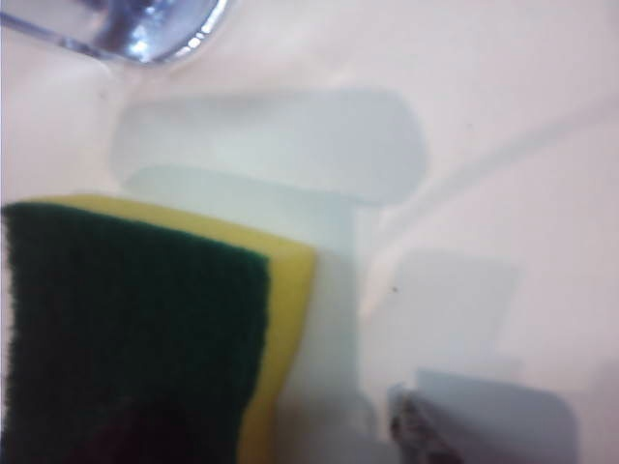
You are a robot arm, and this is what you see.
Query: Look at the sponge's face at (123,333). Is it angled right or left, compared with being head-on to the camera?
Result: left
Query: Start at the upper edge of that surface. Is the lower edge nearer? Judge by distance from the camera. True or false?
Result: false
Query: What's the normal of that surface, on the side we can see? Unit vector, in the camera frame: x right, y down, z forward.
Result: x=-0.35, y=0.08, z=-0.93
